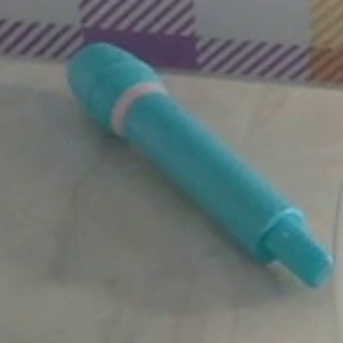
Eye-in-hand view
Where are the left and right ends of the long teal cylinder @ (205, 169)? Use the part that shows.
(78, 51) and (326, 280)
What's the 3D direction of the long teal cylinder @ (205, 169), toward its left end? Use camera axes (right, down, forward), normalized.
[-0.51, -0.51, 0.69]
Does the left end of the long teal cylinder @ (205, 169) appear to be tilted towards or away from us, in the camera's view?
Away
